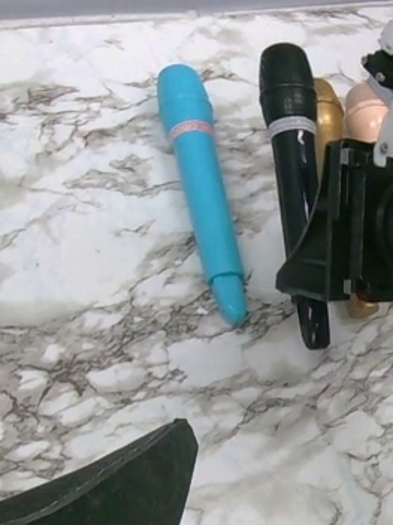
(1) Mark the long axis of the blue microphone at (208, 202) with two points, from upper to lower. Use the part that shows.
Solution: (176, 64) and (236, 324)
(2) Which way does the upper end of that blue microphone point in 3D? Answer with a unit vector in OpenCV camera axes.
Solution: (-0.17, -0.89, 0.42)
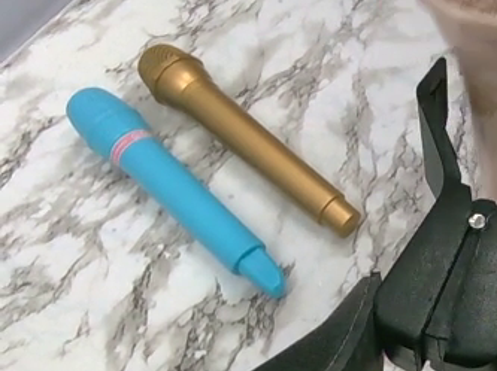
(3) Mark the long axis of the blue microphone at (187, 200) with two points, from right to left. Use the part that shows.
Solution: (285, 291) and (73, 95)
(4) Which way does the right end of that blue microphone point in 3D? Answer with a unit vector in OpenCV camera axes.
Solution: (0.64, 0.60, -0.48)
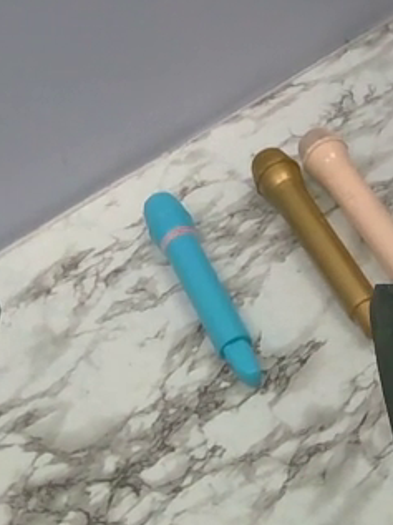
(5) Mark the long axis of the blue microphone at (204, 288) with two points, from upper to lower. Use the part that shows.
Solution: (153, 194) and (256, 385)
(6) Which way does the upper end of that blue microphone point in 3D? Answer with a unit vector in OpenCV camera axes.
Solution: (-0.37, -0.68, 0.63)
